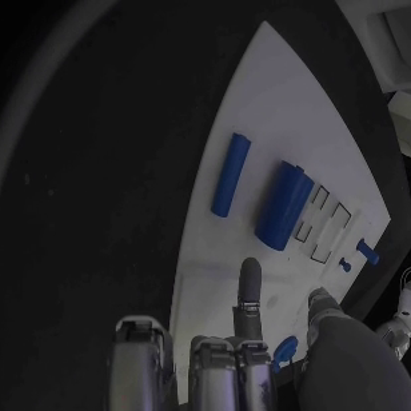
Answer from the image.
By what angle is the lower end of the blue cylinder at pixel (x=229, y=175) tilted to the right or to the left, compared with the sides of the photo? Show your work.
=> Ends: lower (x=217, y=215); upper (x=243, y=135)
Result: to the left by 18 deg
